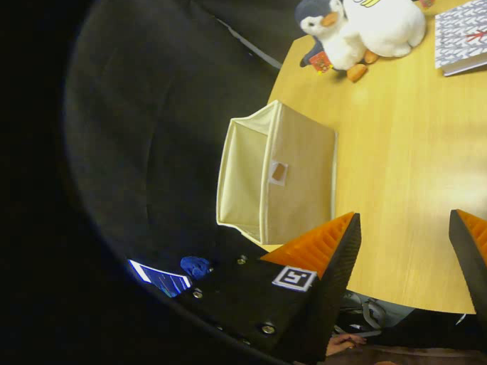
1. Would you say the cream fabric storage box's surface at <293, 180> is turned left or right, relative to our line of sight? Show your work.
Normal (right, down, forward): x=0.50, y=0.00, z=-0.87
Result: Right
